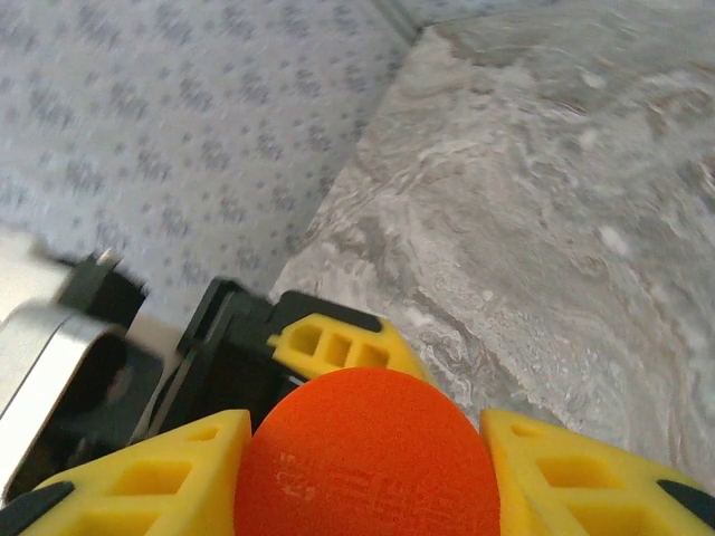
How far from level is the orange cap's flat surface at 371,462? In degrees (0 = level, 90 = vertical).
42 degrees
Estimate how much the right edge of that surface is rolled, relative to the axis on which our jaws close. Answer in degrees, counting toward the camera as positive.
1
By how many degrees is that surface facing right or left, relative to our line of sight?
1 degree left
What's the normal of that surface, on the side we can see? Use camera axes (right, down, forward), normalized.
(-0.04, -0.45, -0.89)
